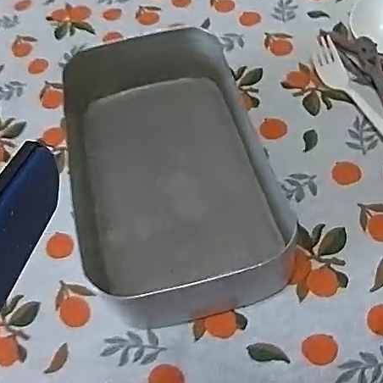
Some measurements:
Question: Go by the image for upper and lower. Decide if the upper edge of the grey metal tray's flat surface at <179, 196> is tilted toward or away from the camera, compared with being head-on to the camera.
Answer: away

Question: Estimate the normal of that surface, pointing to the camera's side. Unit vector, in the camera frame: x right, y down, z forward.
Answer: x=-0.11, y=-0.54, z=-0.83

